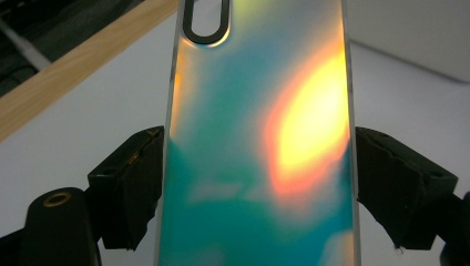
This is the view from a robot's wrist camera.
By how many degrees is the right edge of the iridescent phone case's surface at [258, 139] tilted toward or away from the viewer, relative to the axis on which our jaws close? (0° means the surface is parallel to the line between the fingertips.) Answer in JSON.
{"direction": "toward", "degrees": 1}
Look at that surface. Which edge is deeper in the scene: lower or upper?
Upper.
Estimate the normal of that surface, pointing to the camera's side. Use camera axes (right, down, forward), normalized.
[-0.01, -0.19, -0.98]
